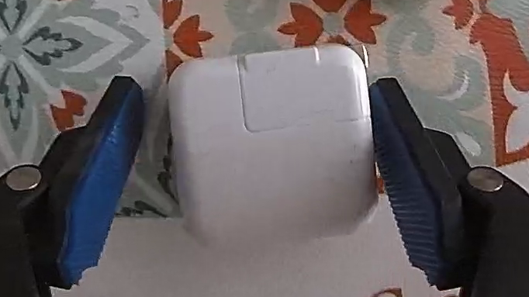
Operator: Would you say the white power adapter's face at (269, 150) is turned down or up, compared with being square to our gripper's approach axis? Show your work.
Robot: Normal (right, down, forward): x=0.03, y=0.20, z=-0.98
Fingers: x=-0.03, y=-0.60, z=0.80
Result: up
